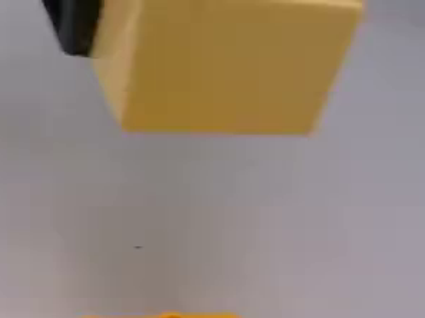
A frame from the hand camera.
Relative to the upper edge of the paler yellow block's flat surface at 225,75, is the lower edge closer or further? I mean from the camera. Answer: Further.
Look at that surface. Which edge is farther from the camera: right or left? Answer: Right.
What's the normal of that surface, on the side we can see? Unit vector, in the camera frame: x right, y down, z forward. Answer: x=0.23, y=0.52, z=-0.82
